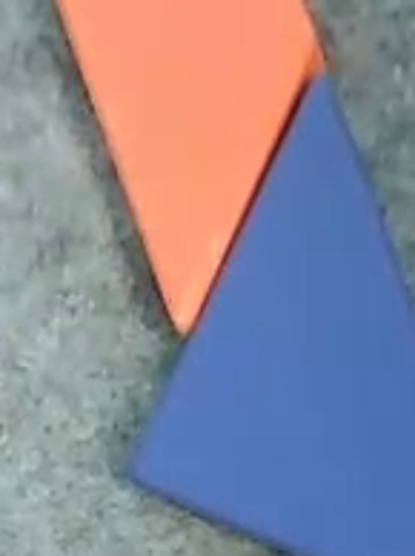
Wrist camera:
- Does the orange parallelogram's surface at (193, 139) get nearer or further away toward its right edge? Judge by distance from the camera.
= nearer
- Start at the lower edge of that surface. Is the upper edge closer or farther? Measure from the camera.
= farther
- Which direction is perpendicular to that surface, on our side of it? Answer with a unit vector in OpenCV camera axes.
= [-0.31, -0.35, -0.88]
